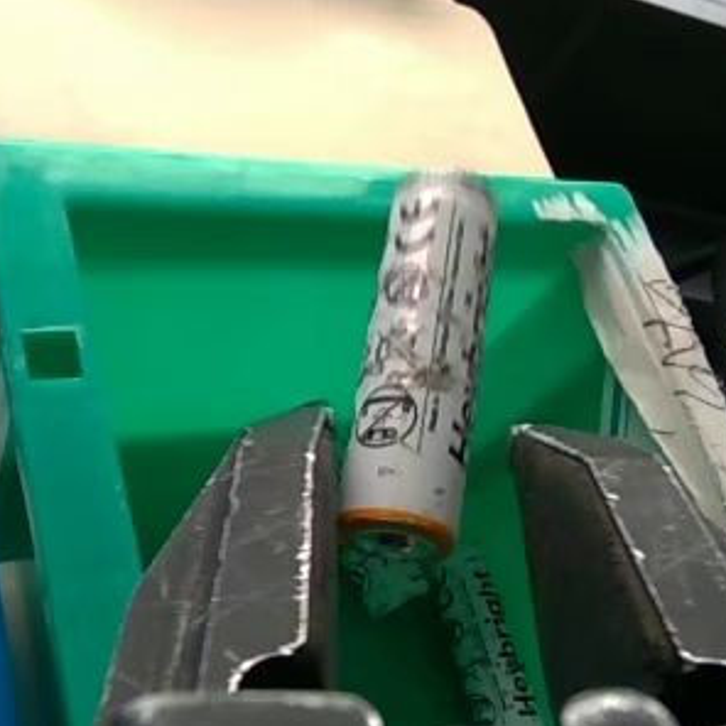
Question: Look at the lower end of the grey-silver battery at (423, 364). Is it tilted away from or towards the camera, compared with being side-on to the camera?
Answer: towards the camera

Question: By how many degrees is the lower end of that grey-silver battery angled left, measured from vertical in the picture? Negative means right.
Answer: 9

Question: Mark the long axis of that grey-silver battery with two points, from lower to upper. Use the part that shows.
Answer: (392, 553) and (454, 171)

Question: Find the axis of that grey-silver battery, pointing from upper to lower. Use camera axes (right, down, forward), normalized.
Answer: x=-0.16, y=0.82, z=-0.55

